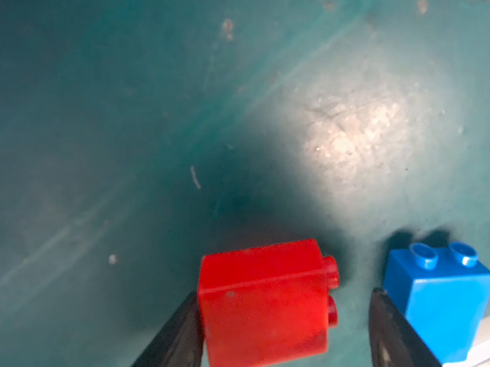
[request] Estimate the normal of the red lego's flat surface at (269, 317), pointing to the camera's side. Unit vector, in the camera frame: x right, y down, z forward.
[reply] [0.04, 0.40, -0.91]
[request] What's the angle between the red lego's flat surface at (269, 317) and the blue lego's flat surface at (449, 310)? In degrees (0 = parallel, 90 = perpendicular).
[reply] 2°
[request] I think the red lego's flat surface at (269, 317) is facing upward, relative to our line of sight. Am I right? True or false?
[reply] false
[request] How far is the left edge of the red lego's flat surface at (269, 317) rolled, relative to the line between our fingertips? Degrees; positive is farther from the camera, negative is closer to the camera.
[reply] -9
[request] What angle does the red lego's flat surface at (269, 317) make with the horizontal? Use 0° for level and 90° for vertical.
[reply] 4°
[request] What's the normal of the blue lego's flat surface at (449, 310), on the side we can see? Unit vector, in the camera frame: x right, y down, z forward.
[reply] [0.03, 0.43, -0.90]
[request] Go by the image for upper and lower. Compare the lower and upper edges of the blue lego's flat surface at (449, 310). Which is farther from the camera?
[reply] lower
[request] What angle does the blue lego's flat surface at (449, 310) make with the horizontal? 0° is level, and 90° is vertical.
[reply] 2°
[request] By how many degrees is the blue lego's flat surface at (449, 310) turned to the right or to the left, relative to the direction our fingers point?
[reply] right by 9°
